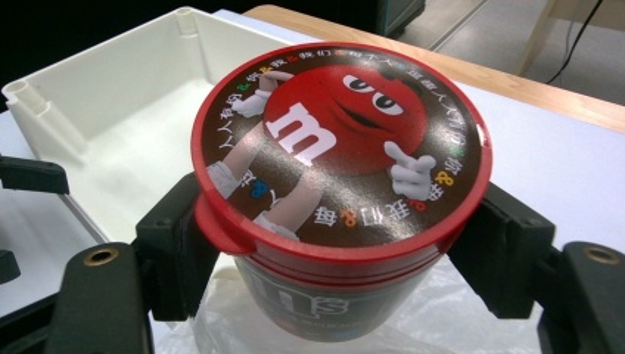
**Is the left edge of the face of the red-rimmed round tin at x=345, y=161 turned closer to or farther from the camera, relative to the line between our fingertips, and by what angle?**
1 deg farther from the camera

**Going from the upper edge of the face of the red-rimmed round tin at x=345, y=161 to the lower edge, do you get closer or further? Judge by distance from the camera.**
closer

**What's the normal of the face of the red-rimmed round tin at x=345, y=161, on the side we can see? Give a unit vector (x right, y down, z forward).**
x=0.00, y=-0.56, z=-0.83

